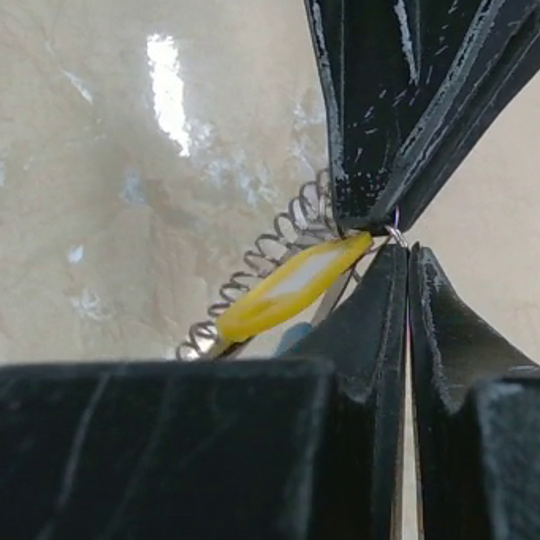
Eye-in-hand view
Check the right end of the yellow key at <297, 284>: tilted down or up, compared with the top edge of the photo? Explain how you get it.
Ends: right <371, 236>; left <218, 334>
Result: Up
